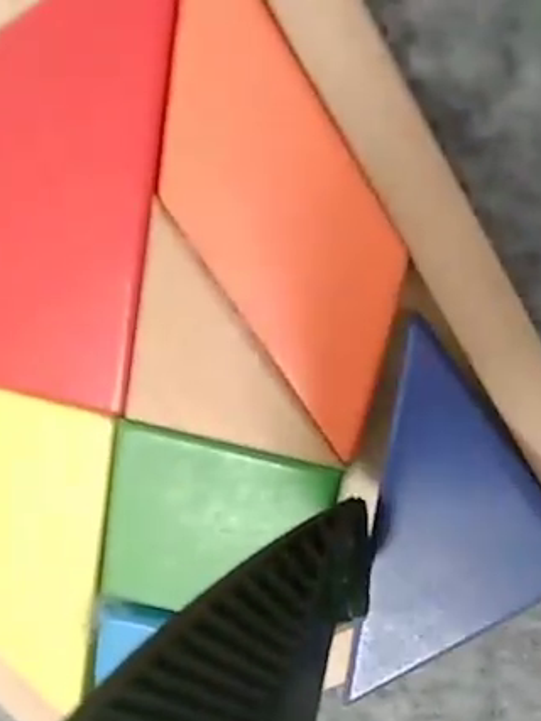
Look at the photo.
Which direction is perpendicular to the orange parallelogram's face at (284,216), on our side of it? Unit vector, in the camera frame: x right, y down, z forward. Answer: (-0.24, 0.36, -0.90)
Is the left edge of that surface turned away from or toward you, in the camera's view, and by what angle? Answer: away by 13°
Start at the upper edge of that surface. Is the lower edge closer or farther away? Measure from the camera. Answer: farther away
